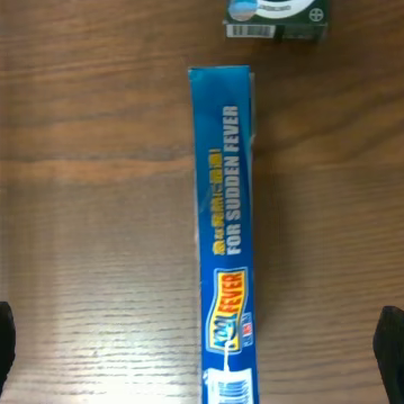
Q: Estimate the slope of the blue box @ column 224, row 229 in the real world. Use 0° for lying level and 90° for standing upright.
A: 1°
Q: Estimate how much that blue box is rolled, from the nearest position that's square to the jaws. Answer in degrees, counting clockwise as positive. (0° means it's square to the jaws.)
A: -3
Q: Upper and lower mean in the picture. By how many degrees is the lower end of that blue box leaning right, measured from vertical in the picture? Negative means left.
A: 2
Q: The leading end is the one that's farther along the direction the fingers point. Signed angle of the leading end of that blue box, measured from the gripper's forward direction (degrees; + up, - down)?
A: 66
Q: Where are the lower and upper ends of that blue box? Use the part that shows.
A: column 231, row 403 and column 217, row 67
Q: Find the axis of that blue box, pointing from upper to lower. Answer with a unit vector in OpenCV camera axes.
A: (0.04, 1.00, 0.01)
